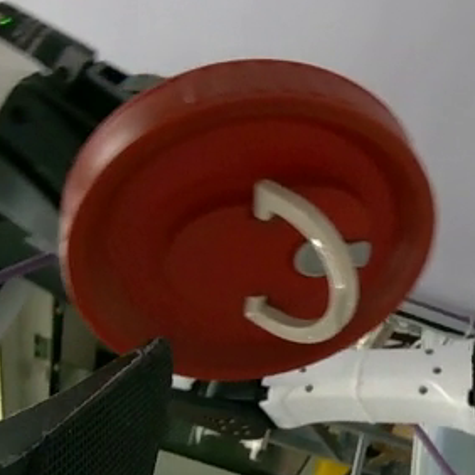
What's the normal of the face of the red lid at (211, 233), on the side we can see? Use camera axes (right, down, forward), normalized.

[0.15, 0.61, -0.78]

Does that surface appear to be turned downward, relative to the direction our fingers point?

Nope.

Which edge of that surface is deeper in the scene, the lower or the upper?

Lower.

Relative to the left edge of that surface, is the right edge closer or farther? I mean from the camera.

Farther.

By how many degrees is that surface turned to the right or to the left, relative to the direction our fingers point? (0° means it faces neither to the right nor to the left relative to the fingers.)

15 degrees right.

